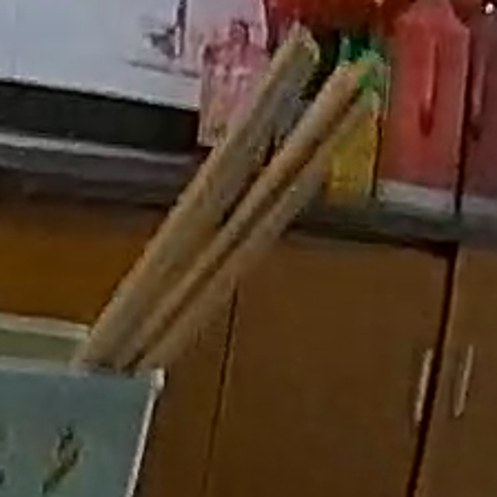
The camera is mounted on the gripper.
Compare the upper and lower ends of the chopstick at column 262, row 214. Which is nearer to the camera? Upper
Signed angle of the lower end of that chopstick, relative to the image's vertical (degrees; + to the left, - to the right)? 36
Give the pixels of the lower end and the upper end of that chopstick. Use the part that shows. column 146, row 370 and column 371, row 57
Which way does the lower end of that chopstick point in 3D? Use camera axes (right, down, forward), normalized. [-0.61, 0.78, 0.18]
